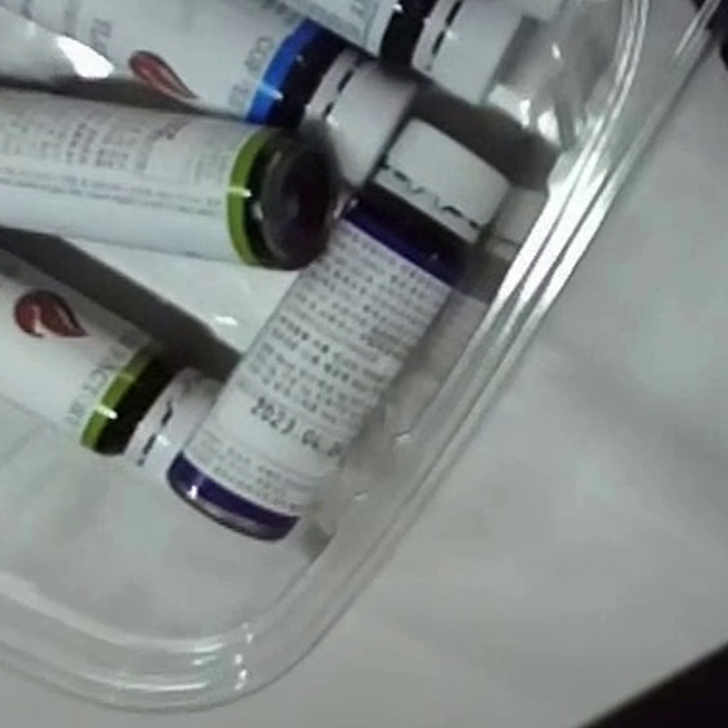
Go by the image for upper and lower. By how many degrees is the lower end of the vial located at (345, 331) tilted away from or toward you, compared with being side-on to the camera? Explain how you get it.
Ends: lower (220, 523); upper (465, 147)
Axis, upper to lower (right, down, forward): [-0.53, 0.85, 0.04]
Result: away by 2 degrees
